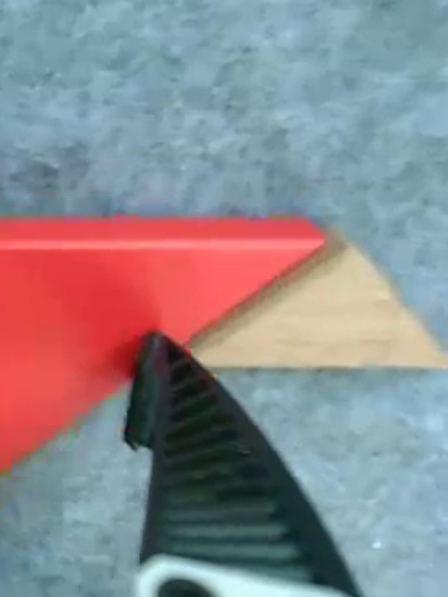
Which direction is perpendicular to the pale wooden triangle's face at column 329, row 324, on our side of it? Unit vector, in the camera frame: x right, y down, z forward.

[0.28, 0.58, -0.77]

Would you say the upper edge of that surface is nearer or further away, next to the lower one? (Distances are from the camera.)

nearer

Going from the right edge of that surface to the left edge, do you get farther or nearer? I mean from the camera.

nearer

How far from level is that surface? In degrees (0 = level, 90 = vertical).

3 degrees

